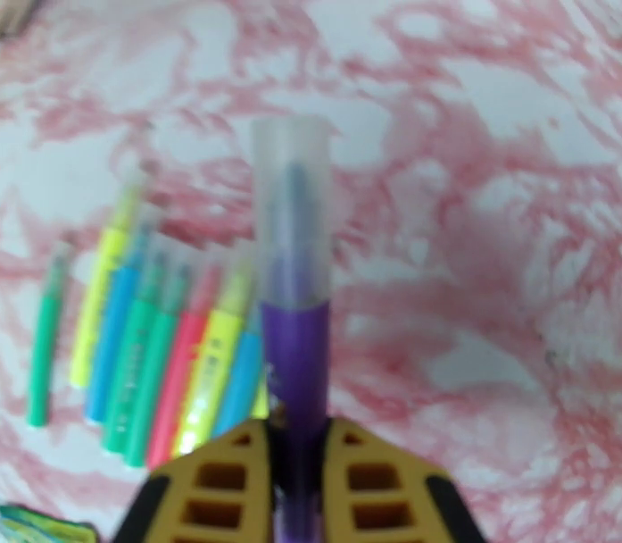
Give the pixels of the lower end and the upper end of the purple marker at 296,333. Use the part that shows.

302,542 and 292,116

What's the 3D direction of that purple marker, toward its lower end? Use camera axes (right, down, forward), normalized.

[0.01, 0.98, 0.21]

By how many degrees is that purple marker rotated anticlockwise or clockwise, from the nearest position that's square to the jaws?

0 degrees

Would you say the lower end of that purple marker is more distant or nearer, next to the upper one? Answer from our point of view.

More distant

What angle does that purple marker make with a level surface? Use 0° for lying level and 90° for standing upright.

17 degrees

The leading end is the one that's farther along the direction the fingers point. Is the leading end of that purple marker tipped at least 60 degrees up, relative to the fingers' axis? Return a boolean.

True

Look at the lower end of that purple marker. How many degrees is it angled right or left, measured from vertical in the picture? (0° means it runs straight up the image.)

1 degree right

